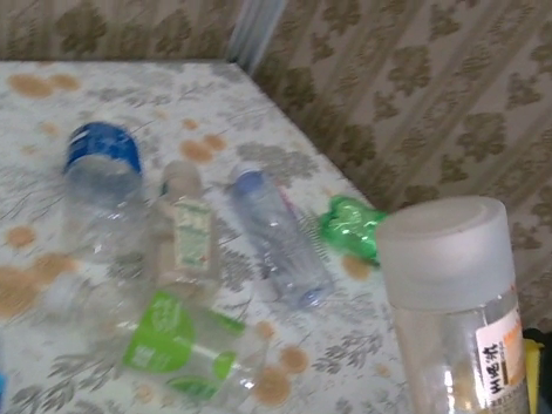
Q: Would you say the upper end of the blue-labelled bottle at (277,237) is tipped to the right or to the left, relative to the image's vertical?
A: left
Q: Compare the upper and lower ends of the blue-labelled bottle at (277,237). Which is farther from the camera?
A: upper
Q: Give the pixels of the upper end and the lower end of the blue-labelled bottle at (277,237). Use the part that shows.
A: (239,164) and (314,307)
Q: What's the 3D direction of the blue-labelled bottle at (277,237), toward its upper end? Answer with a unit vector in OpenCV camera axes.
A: [-0.41, -0.76, 0.50]
